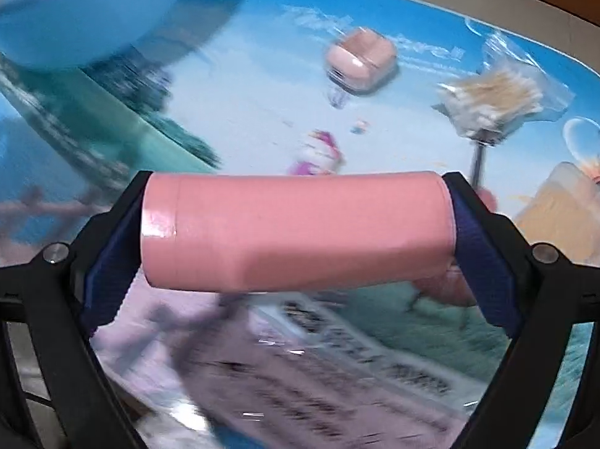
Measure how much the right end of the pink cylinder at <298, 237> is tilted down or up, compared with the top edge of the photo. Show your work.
Ends: right <454, 219>; left <141, 234>
Result: Up by 3°.

